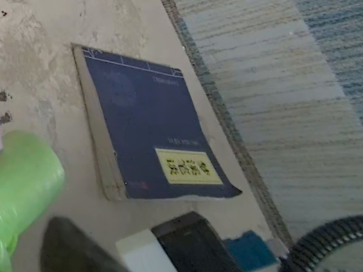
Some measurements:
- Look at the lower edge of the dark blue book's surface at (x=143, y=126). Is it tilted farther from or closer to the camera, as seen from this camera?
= Closer to the camera
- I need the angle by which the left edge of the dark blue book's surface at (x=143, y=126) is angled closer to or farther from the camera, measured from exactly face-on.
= 62° closer to the camera
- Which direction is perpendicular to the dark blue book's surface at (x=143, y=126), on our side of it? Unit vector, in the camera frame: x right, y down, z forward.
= [0.87, -0.27, -0.41]
